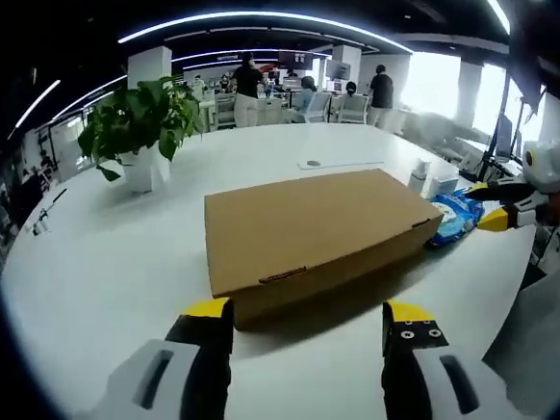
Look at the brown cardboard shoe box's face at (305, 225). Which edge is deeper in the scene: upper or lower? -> Upper
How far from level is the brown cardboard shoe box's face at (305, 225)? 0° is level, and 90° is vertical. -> 1°
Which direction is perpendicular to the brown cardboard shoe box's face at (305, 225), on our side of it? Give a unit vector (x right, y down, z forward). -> (-0.04, -0.81, -0.58)
